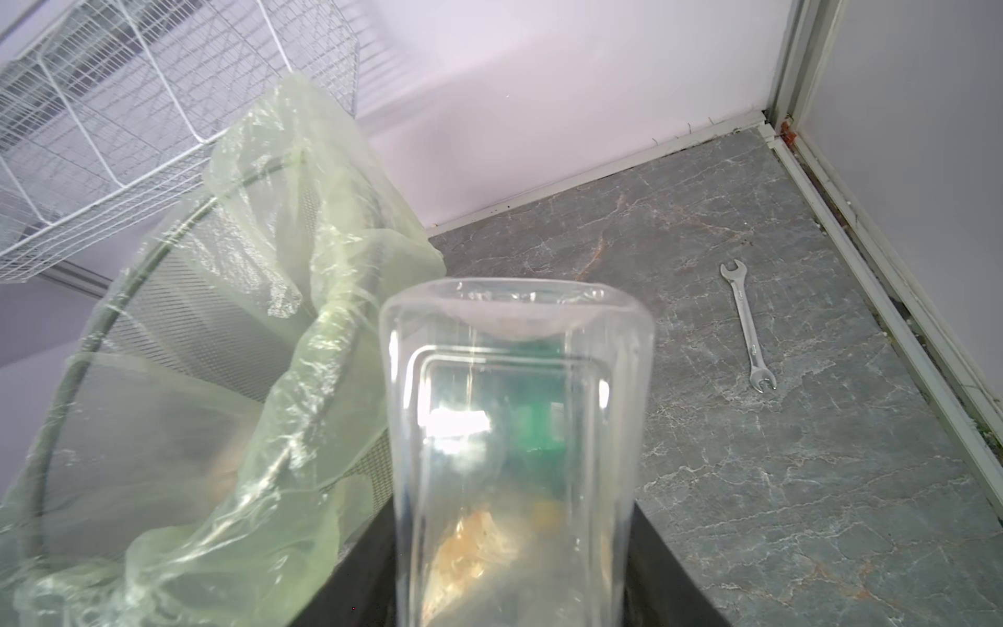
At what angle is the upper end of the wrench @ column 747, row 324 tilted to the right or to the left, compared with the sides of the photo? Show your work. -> Ends: upper column 731, row 260; lower column 764, row 392
Result: 14° to the left
